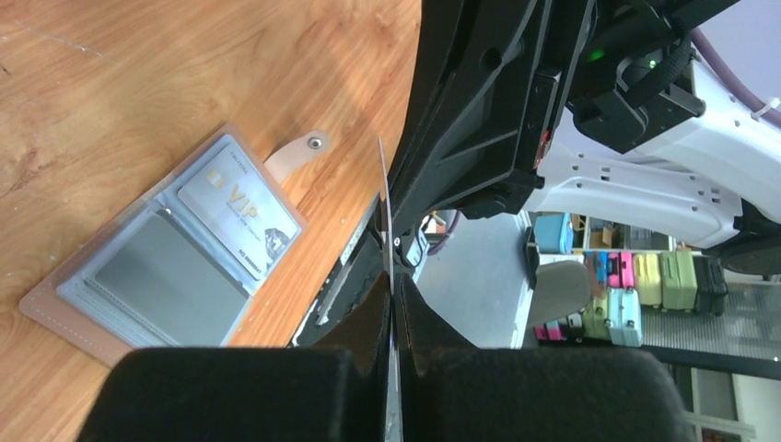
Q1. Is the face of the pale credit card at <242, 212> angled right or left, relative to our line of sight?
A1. right

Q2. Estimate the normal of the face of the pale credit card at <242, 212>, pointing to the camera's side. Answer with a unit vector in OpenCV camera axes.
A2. x=0.82, y=-0.01, z=-0.58

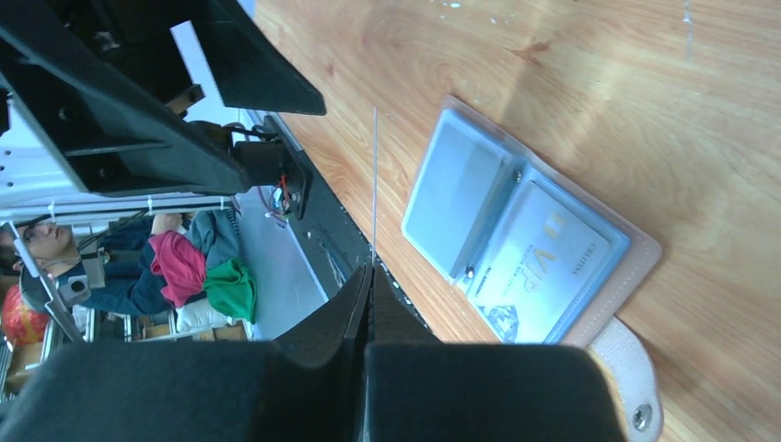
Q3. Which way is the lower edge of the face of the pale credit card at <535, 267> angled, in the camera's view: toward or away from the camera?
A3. away

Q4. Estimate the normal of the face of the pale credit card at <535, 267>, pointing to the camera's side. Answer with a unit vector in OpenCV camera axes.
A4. x=-0.86, y=0.08, z=-0.51

